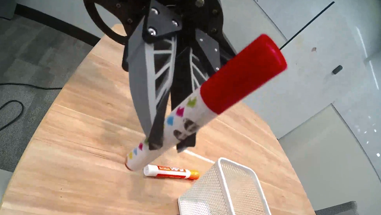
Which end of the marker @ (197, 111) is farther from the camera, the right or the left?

left

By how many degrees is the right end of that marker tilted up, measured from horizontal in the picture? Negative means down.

40

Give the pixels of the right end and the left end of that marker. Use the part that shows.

(277, 46) and (129, 170)

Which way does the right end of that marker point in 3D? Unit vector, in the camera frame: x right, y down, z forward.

x=0.61, y=-0.54, z=-0.58

